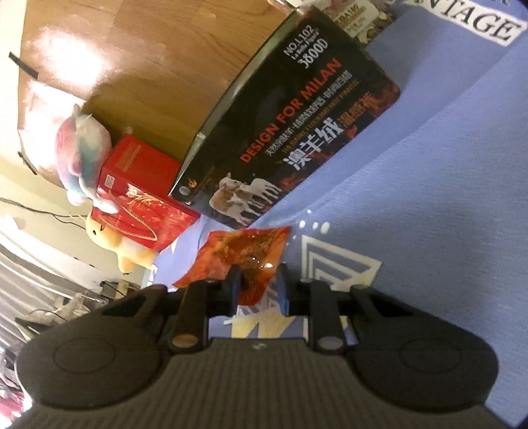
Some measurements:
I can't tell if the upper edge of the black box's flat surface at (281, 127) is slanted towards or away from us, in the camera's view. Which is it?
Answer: Towards us.
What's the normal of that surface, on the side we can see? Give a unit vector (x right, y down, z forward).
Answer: [-0.04, 0.75, -0.67]
